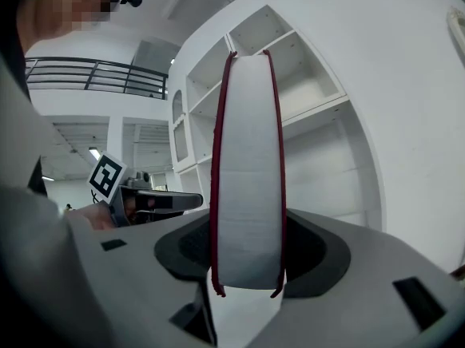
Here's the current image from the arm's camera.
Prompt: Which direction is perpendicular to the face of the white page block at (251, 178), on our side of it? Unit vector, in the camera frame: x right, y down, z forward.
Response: [-0.13, -0.03, -0.99]

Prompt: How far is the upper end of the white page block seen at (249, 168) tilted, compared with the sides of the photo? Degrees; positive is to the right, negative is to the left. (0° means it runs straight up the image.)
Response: -1

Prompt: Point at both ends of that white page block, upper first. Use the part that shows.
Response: (248, 55) and (251, 289)

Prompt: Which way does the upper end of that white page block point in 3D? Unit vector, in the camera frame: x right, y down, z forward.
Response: [0.01, -1.00, 0.03]

